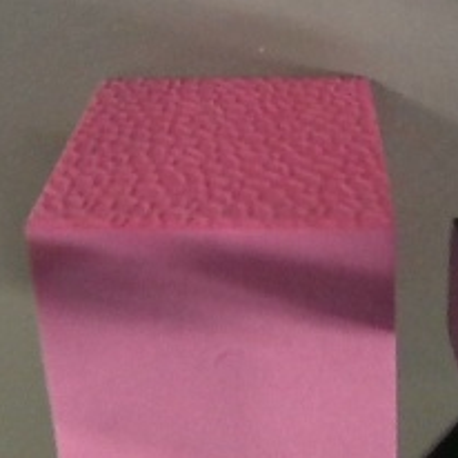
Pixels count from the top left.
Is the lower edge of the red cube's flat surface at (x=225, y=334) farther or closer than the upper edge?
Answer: Farther.
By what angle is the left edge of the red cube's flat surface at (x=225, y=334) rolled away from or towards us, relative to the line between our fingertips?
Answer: 3° away from us.
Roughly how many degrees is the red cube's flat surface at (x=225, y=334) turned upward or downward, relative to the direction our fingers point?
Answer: 9° downward.
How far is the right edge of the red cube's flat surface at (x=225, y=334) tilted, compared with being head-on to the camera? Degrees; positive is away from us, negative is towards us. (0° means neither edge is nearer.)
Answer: -6
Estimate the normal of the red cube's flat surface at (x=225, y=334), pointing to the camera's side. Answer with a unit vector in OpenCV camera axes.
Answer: [-0.08, 0.54, -0.84]
